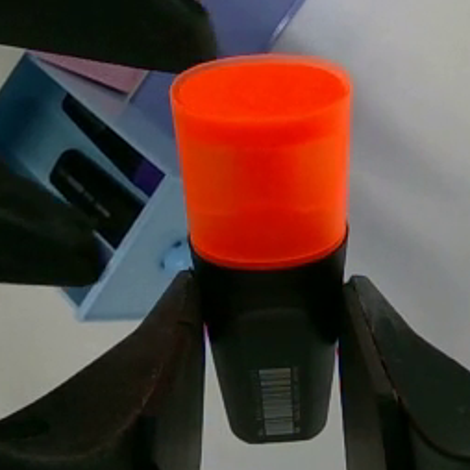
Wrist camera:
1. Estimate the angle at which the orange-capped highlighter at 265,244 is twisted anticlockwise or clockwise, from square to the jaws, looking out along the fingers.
0°
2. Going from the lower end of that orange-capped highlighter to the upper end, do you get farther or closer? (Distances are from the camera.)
closer
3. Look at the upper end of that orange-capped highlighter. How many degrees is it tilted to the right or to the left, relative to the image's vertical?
1° to the left
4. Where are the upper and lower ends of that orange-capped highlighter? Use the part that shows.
262,54 and 269,440
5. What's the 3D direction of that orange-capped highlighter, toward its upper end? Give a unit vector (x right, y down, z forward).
[-0.04, -0.72, -0.69]
